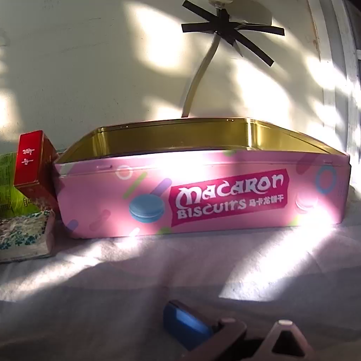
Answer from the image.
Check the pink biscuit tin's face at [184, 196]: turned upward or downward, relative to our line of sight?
Downward.
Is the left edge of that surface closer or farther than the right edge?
Closer.
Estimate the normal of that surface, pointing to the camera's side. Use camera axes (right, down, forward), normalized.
[0.13, 0.32, -0.94]
